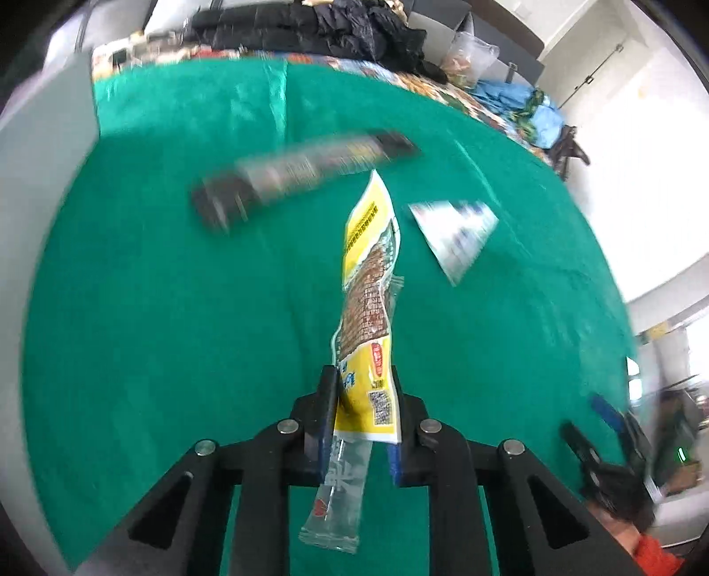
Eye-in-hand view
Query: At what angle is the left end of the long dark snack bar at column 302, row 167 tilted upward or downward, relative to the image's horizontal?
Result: 19 degrees down
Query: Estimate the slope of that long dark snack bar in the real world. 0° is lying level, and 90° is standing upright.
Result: 0 degrees
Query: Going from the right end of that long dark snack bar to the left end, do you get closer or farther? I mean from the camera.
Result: Closer
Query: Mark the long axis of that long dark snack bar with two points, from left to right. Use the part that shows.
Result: column 194, row 213 and column 416, row 139
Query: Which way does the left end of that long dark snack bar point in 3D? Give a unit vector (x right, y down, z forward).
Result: x=-0.68, y=0.50, z=-0.53
